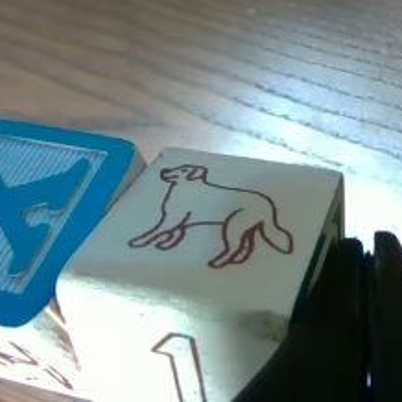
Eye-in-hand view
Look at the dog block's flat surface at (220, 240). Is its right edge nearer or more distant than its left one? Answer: nearer
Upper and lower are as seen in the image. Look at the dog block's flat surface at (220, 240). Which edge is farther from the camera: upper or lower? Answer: upper
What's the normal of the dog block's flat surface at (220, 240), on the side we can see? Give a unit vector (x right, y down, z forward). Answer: x=-0.13, y=-0.74, z=-0.66
